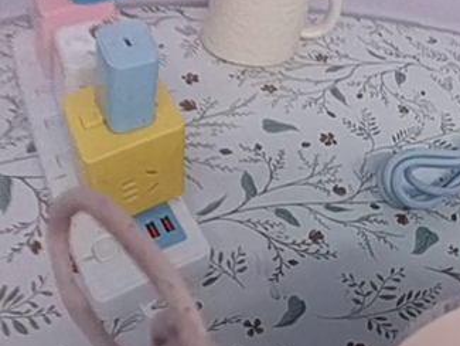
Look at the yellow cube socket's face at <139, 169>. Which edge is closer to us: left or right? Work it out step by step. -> Normal (right, down, forward): (0.46, 0.69, -0.56)
Result: The left edge
